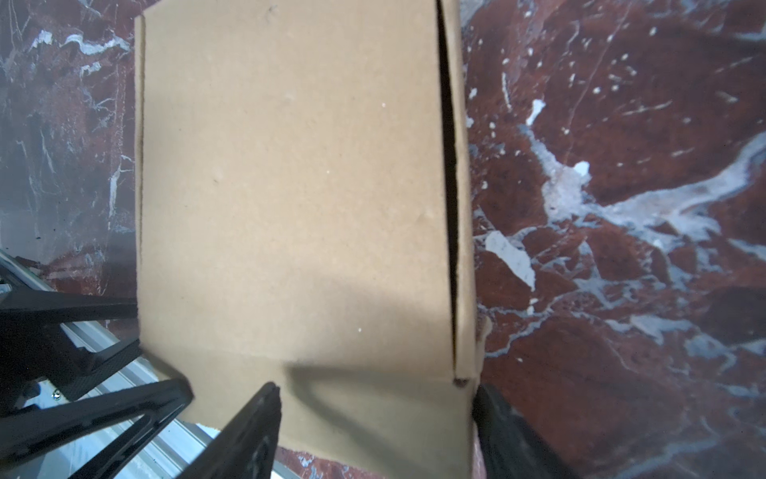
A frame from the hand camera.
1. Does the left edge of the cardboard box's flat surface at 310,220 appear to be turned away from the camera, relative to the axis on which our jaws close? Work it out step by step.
Normal (right, down, forward): x=-0.35, y=0.01, z=-0.94
Line between the fingertips: x=1.00, y=0.01, z=0.03
Result: yes
